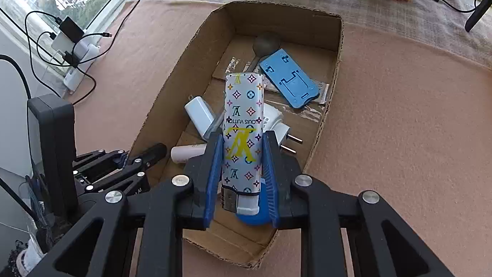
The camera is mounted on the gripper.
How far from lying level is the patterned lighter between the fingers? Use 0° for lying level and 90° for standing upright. 18 degrees
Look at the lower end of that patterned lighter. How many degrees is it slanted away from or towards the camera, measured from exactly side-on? away by 6 degrees
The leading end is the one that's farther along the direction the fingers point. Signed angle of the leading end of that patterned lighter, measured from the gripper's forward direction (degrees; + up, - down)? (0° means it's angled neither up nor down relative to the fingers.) 64
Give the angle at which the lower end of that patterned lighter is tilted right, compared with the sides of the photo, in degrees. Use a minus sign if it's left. -4
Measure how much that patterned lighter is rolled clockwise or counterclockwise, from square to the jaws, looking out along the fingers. clockwise by 5 degrees
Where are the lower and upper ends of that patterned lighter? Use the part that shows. (237,214) and (248,72)
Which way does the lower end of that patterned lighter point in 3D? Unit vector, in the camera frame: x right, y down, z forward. [-0.07, 1.00, 0.06]
